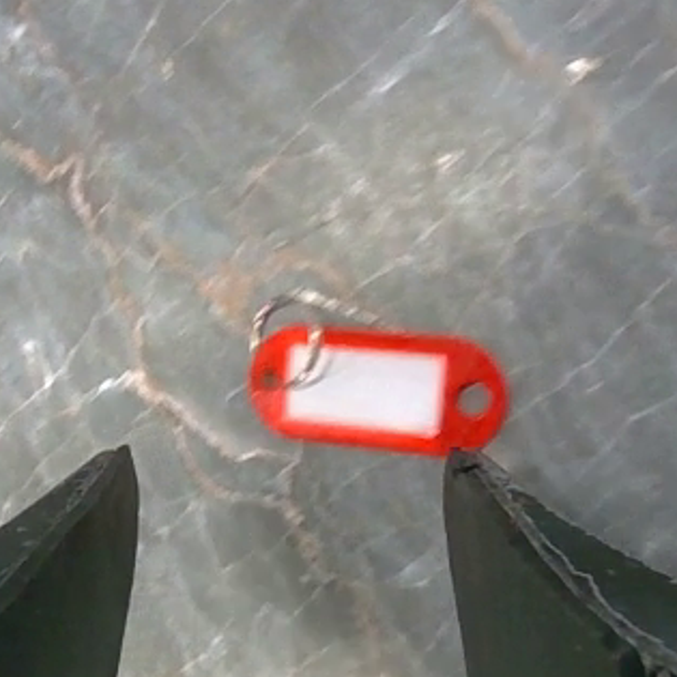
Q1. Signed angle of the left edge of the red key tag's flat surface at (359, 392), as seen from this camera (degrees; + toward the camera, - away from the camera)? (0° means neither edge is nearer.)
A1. -15

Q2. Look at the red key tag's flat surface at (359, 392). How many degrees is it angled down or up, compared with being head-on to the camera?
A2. 2° up

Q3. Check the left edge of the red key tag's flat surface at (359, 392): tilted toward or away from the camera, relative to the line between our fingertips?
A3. Away

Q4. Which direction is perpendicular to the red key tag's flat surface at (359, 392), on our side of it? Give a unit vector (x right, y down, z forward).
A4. x=-0.29, y=-0.09, z=-0.95

